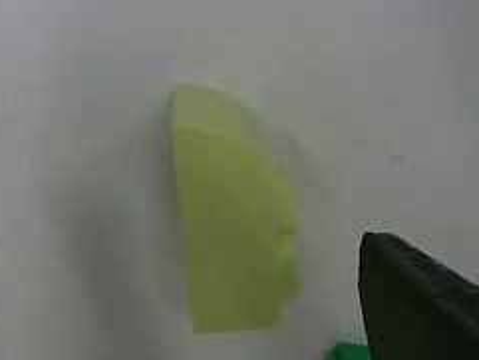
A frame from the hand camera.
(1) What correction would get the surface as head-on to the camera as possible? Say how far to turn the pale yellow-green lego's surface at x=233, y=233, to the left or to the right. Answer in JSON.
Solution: {"turn": "left", "degrees": 2}
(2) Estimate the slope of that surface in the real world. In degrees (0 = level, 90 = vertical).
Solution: 1°.
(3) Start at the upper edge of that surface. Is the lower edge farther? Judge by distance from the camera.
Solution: Yep.
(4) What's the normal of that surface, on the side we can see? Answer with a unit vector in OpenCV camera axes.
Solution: [0.04, 0.34, -0.94]
